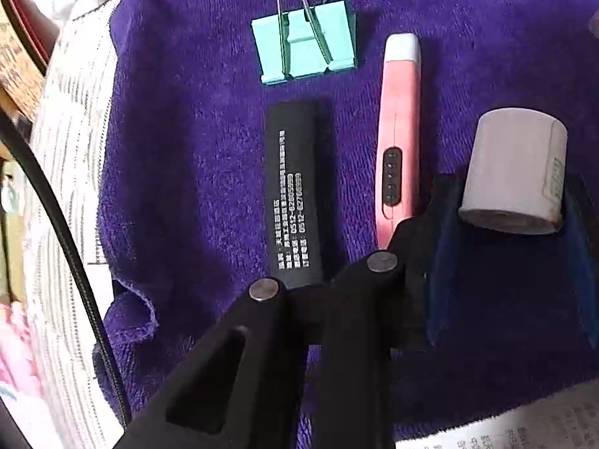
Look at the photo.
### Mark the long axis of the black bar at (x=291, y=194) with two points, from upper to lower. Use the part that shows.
(x=291, y=100) and (x=299, y=288)

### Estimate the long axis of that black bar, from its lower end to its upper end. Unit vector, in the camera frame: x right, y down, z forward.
x=-0.04, y=-0.98, z=0.21

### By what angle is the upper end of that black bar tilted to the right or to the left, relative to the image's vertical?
2 degrees left

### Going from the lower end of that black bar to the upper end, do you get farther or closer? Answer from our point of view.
farther

